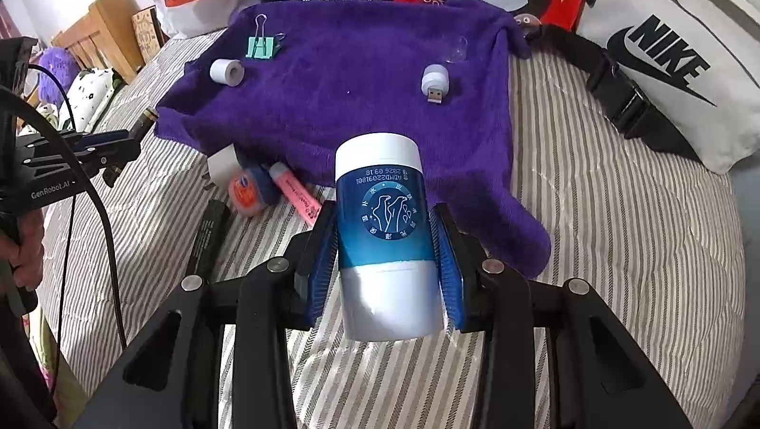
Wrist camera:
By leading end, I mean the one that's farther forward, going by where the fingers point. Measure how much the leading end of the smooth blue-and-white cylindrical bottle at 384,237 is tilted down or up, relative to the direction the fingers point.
up by 48°
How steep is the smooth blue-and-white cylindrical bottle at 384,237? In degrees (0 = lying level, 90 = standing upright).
11°
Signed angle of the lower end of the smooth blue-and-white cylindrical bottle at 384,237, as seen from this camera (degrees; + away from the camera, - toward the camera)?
-8
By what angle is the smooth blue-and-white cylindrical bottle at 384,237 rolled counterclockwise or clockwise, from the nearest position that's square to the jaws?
counterclockwise by 4°
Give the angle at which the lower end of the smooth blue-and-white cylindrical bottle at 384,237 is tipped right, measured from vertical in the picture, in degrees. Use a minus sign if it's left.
3
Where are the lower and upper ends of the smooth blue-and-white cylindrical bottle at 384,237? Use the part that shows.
389,341 and 379,133
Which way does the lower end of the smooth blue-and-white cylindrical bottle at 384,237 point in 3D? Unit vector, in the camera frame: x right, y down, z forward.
[0.04, 0.98, -0.20]
